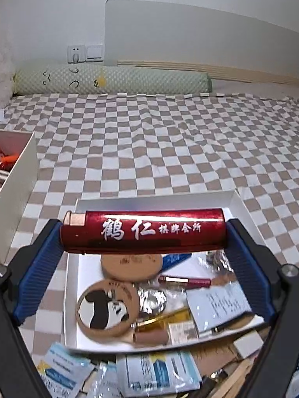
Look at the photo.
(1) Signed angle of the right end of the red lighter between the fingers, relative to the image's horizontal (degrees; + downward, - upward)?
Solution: -3
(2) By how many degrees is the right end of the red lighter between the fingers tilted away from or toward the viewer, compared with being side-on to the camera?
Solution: 1 deg away from the viewer.
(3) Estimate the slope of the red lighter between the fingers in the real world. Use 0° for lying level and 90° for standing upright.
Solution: 4 deg.
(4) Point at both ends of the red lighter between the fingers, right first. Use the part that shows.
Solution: 226,225 and 58,235
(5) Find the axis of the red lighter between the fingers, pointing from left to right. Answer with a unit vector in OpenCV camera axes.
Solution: (1.00, -0.06, 0.04)
